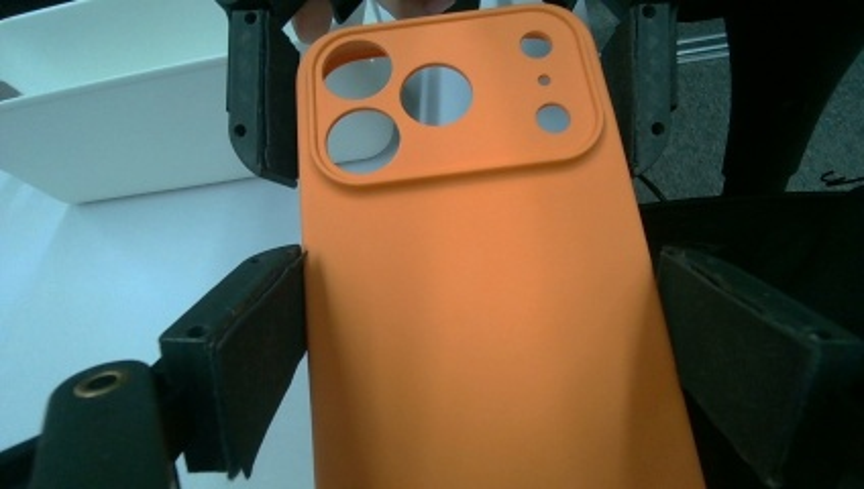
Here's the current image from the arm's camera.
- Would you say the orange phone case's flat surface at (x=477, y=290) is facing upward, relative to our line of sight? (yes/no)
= yes
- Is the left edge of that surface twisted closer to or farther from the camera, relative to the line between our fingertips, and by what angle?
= farther by 2°
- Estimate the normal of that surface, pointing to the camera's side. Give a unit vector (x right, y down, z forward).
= x=-0.04, y=-0.25, z=-0.97
